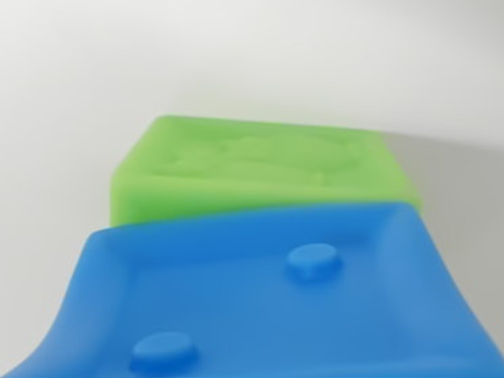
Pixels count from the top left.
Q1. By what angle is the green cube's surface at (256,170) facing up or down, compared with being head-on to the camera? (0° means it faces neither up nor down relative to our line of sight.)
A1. Up by 73 degrees.

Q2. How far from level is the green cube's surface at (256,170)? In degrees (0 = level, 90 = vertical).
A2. 88 degrees.

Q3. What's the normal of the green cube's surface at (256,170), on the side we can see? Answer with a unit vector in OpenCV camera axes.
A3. [0.07, -0.94, -0.33]

